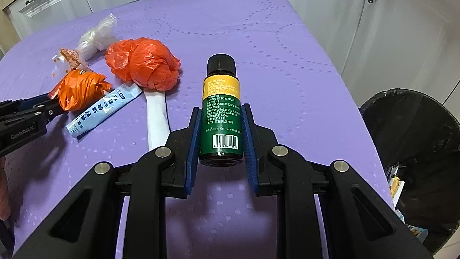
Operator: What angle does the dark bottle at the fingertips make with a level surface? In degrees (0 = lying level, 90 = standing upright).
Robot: 8 degrees.
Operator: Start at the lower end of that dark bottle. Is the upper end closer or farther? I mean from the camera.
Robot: Farther.
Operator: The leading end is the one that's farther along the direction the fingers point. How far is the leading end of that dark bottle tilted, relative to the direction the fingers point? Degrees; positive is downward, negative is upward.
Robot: -35
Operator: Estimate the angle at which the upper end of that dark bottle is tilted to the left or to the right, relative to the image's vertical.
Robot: 2 degrees to the right.
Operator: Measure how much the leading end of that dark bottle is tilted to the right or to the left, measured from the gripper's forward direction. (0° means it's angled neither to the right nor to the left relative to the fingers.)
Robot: 2 degrees to the right.
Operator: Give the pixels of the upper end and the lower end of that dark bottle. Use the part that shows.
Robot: (223, 54) and (219, 166)
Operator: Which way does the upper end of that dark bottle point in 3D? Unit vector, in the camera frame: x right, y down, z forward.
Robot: [0.00, -0.93, 0.36]
